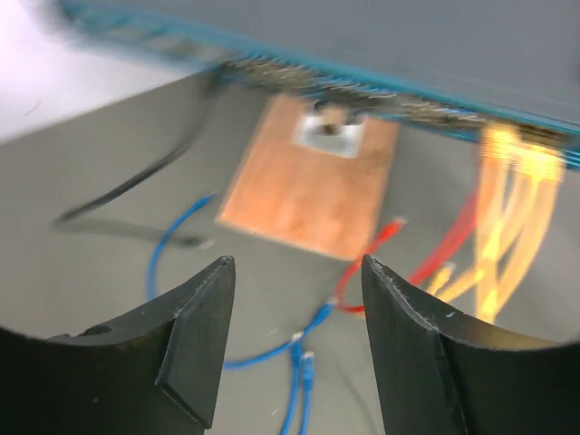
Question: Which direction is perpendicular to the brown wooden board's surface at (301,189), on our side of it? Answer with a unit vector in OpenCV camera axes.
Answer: x=0.08, y=-0.43, z=-0.90

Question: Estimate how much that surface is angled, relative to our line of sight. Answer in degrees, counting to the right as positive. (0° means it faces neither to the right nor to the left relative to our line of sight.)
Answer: 7

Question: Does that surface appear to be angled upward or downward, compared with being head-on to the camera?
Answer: Up

